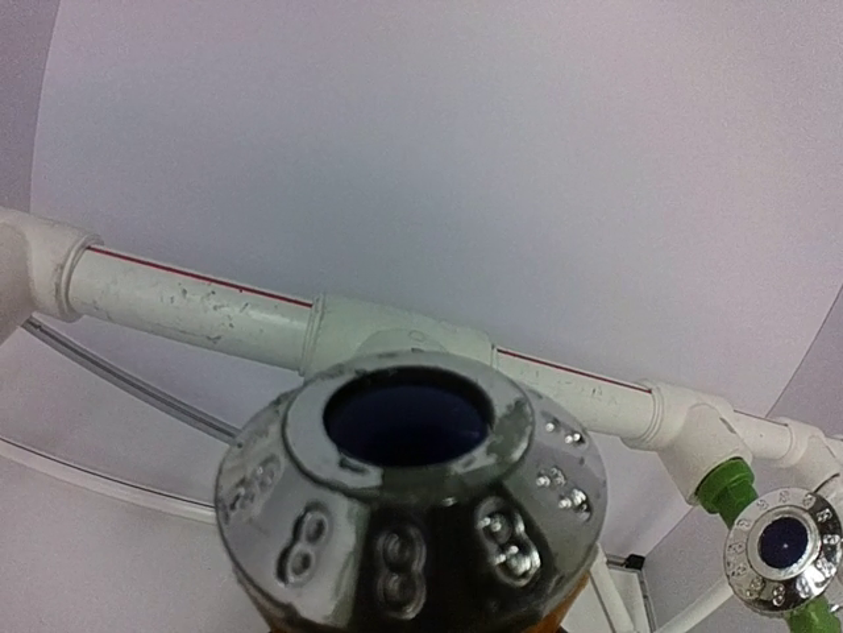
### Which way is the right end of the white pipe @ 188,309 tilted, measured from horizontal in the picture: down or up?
Down

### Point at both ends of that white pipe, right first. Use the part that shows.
305,342 and 72,274

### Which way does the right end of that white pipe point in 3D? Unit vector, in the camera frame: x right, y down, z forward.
x=0.93, y=0.26, z=0.26

